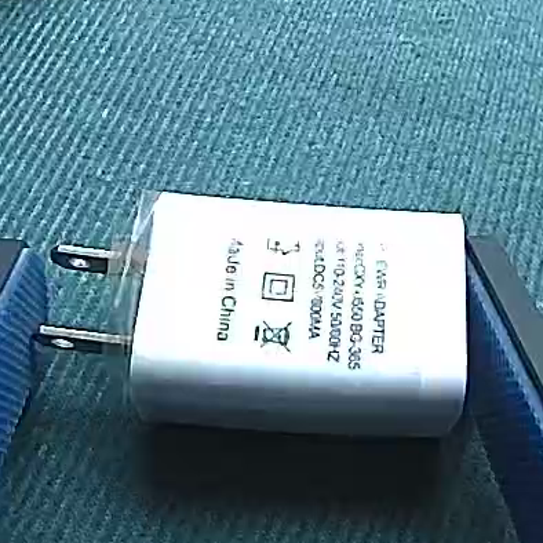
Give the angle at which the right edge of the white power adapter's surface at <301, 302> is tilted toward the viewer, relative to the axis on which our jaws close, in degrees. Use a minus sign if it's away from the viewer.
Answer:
-1
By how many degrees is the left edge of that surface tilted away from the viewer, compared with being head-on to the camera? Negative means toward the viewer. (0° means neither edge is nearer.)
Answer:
-4
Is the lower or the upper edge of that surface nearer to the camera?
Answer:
lower
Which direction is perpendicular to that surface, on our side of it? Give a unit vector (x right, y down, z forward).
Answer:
(0.04, -0.35, -0.93)
